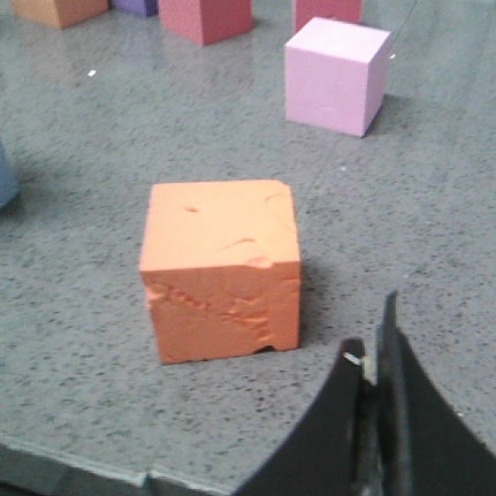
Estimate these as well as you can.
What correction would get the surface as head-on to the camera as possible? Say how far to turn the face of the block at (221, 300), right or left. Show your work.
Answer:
Normal (right, down, forward): (0.05, 0.66, -0.75)
Result: turn it left by 2 degrees
